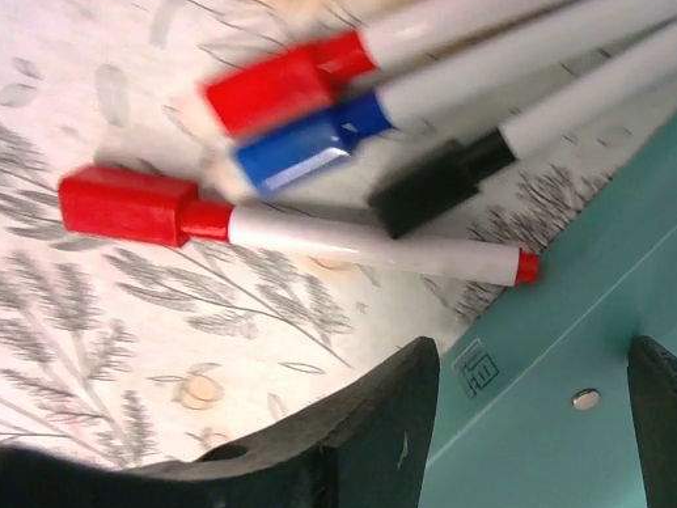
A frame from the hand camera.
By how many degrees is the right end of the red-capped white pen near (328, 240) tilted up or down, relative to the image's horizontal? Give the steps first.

Ends: right (537, 273); left (57, 196)
Result: Down by 9 deg

